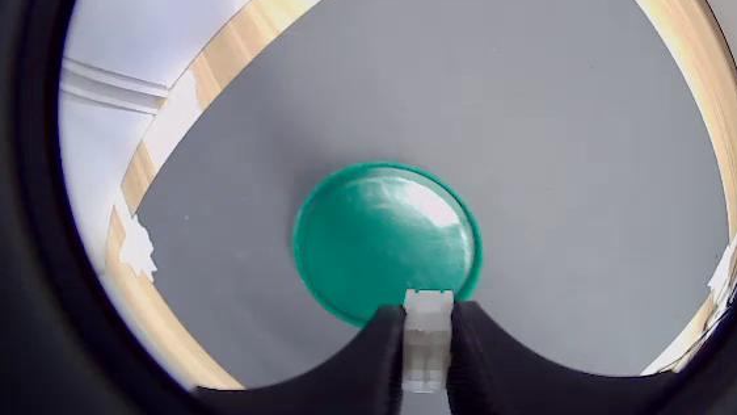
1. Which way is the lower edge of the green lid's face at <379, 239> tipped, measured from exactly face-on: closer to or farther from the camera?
farther
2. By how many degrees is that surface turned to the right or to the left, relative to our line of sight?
5 degrees left
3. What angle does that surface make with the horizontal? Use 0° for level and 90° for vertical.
1 degree
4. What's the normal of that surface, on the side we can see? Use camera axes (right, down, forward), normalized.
(-0.12, 0.14, -0.98)
